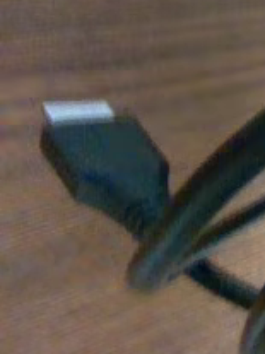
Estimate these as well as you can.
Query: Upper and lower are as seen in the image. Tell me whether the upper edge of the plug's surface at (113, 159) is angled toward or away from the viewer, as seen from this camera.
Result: away
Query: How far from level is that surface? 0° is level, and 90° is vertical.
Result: 33 degrees
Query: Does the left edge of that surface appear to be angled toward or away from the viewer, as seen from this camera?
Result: toward
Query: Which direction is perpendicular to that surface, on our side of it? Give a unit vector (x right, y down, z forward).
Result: [0.21, -0.65, -0.73]
